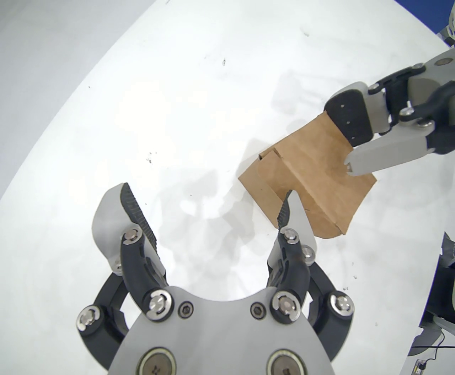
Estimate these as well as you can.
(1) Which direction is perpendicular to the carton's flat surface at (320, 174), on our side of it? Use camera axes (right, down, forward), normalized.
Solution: x=0.32, y=-0.29, z=-0.90
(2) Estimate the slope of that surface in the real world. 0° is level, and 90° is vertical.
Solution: 13°
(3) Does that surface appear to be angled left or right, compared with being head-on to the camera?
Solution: right
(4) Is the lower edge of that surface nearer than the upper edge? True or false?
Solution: true
